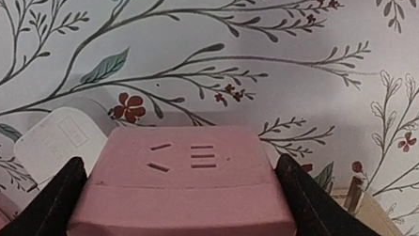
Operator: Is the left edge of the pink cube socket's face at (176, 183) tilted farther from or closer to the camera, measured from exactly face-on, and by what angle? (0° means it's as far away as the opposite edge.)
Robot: farther by 2 deg
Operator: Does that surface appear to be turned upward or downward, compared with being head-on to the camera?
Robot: up
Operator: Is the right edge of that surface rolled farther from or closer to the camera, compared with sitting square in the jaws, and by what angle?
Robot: 0 deg
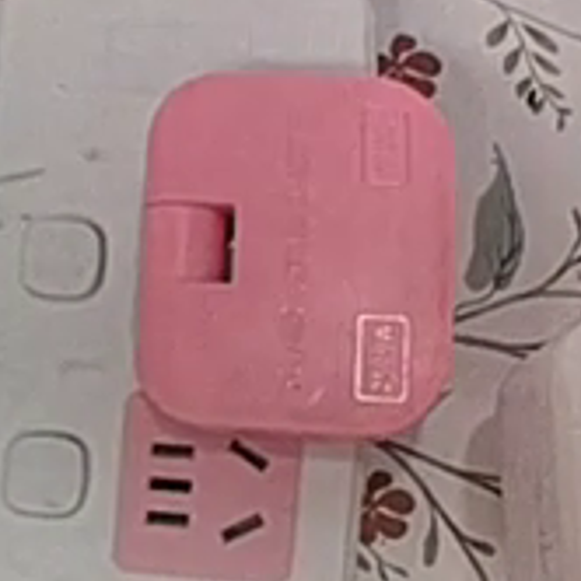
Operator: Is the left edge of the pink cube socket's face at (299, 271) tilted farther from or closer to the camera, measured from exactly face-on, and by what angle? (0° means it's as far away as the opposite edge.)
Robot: farther by 3 deg
